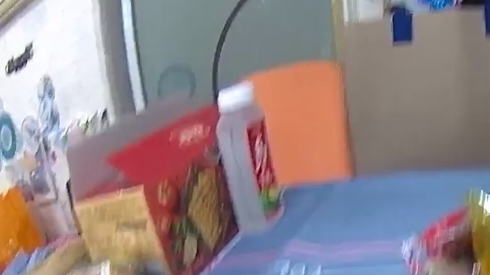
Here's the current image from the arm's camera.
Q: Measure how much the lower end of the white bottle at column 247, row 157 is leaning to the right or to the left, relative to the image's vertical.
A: 11 degrees right
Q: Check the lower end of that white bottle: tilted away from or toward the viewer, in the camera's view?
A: away
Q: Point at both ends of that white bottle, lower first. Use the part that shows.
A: column 264, row 230 and column 235, row 84
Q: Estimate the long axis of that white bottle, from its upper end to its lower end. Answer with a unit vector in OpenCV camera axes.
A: [0.23, 0.97, 0.09]
